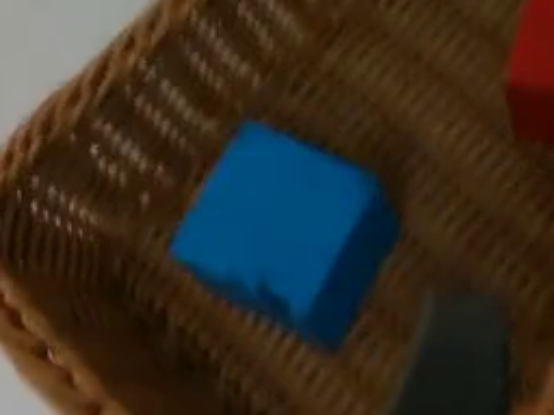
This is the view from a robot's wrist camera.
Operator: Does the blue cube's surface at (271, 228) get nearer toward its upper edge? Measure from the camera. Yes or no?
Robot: No
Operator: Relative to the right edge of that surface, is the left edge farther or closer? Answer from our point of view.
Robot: Farther
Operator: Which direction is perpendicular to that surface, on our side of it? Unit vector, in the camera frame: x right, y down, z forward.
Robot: x=-0.23, y=-0.30, z=-0.93
